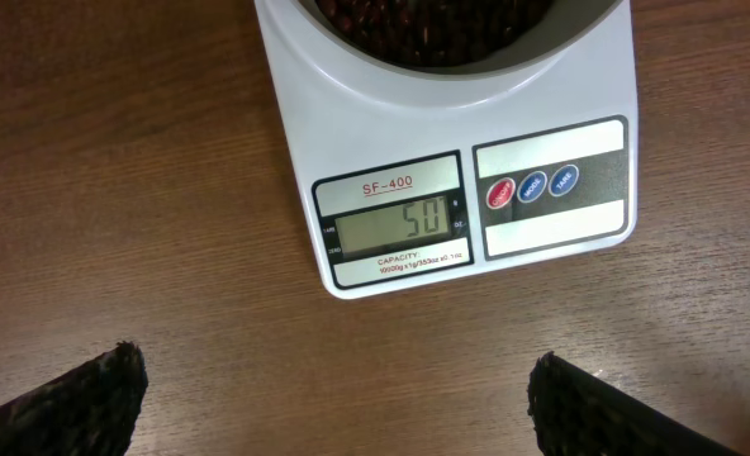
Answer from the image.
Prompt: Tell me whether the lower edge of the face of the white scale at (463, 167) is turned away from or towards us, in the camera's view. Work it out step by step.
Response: Normal (right, down, forward): (0.07, 0.29, -0.96)
Result: away from us

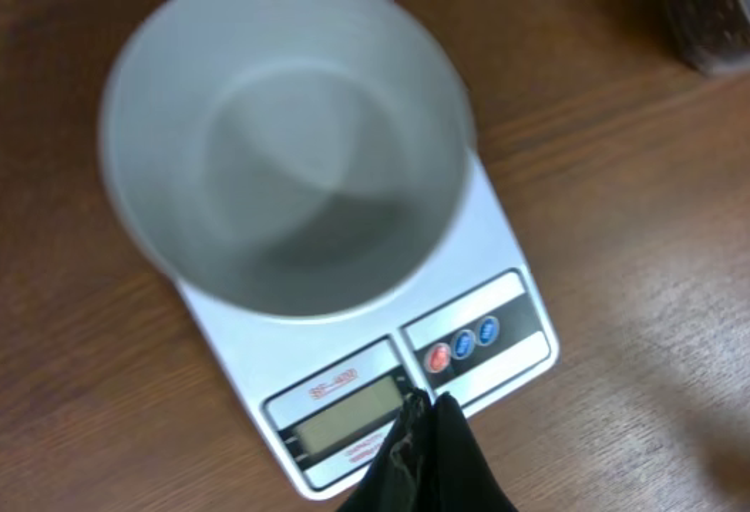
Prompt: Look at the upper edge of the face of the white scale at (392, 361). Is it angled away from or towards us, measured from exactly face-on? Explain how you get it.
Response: Normal (right, down, forward): (0.12, 0.10, -0.99)
Result: towards us

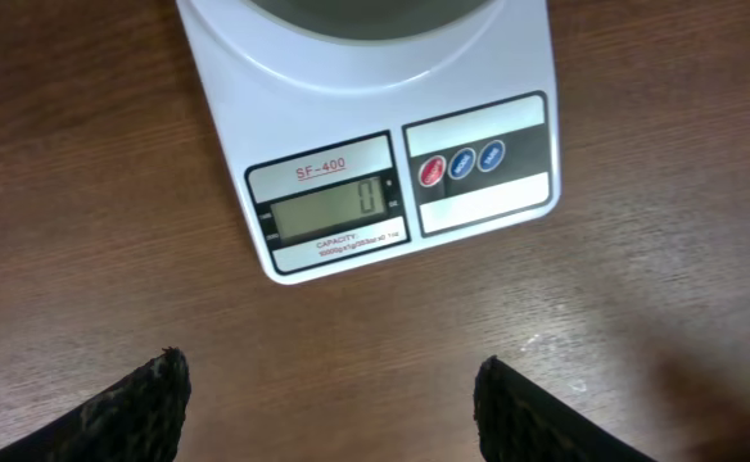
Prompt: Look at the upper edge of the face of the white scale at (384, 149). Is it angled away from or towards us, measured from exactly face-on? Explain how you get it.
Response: Normal (right, down, forward): (0.18, 0.34, -0.92)
Result: towards us

